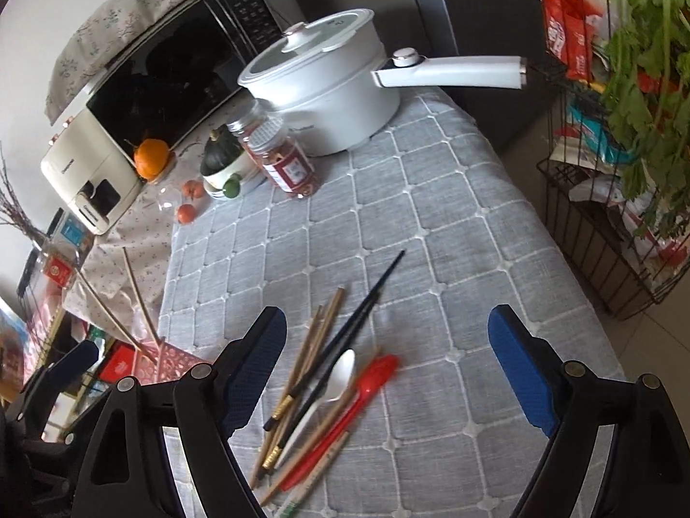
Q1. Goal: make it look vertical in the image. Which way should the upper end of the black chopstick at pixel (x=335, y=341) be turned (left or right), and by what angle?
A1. Turn it 38 degrees left

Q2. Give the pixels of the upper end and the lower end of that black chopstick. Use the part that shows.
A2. (x=405, y=250) and (x=264, y=430)

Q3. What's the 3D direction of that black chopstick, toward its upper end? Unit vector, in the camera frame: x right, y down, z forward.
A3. [0.62, -0.76, 0.19]

